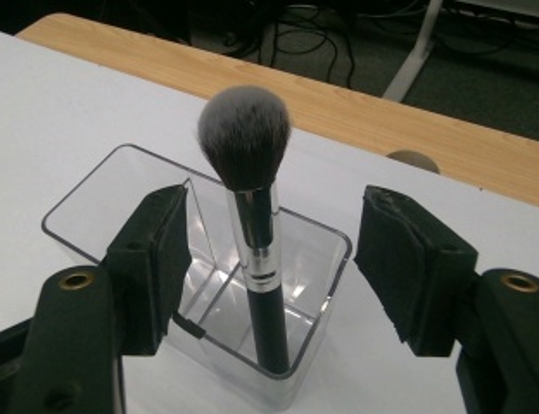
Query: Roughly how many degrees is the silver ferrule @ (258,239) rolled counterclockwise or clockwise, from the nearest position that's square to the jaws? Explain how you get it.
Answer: Ends: lower (265,291); upper (251,188)
Axis, upper to lower (right, down, forward): (0.10, 0.88, 0.46)
Fingers: (-0.07, -0.31, 0.95)
Result: 8 degrees CCW
